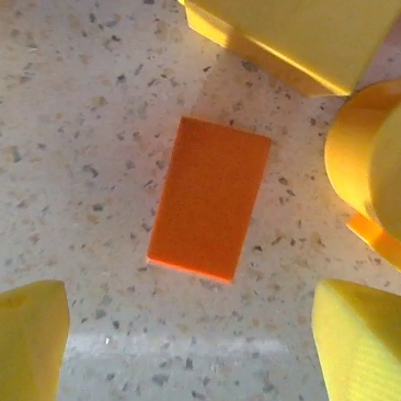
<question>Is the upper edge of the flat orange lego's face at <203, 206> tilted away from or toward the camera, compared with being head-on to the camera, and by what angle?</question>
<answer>Toward by 13°.</answer>
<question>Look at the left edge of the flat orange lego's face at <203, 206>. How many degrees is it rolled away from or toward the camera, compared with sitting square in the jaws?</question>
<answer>Away by 2°.</answer>
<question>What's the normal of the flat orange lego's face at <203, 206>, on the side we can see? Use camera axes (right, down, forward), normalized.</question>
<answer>[0.00, 0.22, -0.98]</answer>
